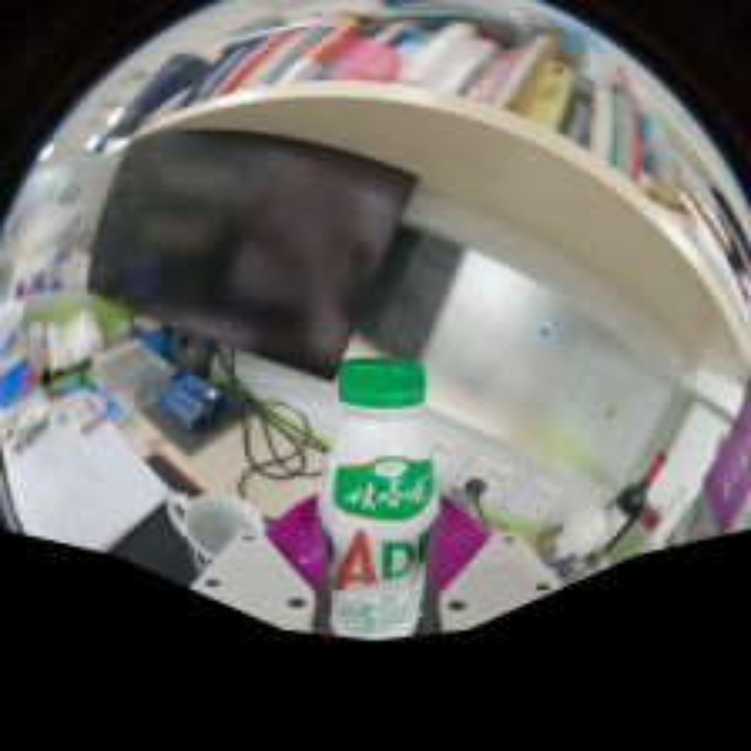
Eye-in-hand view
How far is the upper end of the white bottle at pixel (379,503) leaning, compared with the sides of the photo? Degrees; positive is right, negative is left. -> 3
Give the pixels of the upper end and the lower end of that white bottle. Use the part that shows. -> (387,360) and (370,638)
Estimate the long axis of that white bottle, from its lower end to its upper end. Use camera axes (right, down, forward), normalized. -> (0.05, -1.00, 0.05)
